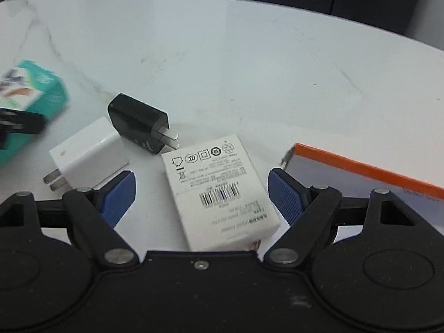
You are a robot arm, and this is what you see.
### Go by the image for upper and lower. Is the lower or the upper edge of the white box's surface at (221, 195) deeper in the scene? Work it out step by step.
Normal (right, down, forward): x=0.04, y=-0.51, z=-0.86
Result: Upper

